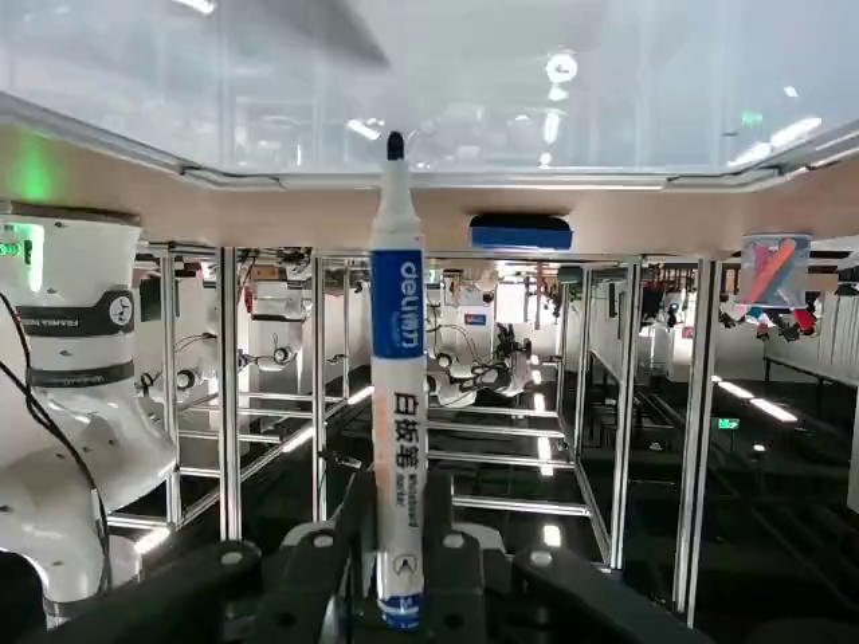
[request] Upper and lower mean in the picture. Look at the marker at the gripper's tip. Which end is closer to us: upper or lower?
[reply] Upper.
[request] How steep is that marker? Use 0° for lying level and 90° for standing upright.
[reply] 88 degrees.
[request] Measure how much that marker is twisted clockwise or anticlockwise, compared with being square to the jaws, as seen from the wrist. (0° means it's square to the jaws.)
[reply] 0 degrees.
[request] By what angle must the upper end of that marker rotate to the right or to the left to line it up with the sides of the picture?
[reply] Turn it right by 1 degree.
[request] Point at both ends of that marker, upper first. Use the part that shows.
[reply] (395, 132) and (403, 628)
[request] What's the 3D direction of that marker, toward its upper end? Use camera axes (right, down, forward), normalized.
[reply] (-0.01, -0.99, -0.10)
